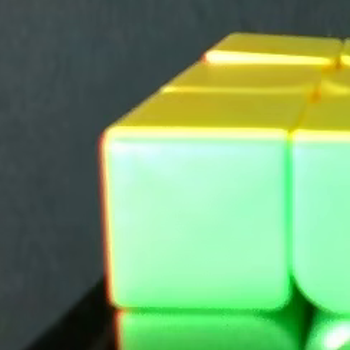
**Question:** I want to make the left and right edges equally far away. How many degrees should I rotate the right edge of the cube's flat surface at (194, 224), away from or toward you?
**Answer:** turn it away from me by 13 degrees

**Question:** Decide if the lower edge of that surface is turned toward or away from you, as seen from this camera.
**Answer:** away

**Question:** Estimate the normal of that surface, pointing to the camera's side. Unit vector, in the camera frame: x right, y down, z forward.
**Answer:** [-0.23, 0.31, -0.92]

